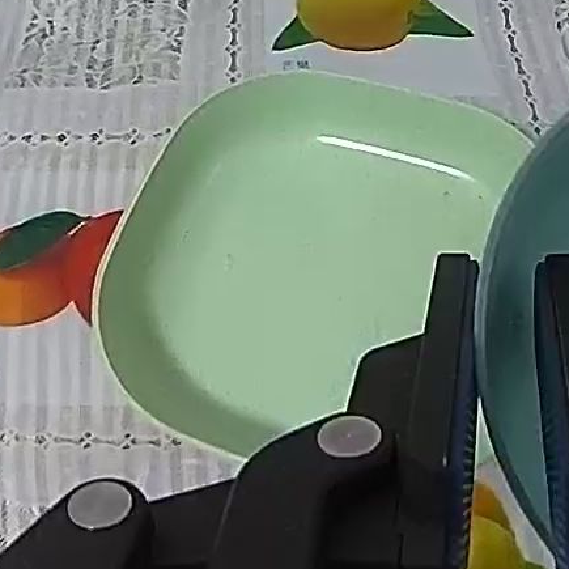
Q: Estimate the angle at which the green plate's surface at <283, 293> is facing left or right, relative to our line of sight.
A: Left by 5 degrees
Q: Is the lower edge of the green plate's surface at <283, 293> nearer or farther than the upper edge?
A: Nearer
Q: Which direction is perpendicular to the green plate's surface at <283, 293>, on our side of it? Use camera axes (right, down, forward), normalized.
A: x=-0.08, y=-0.34, z=-0.94
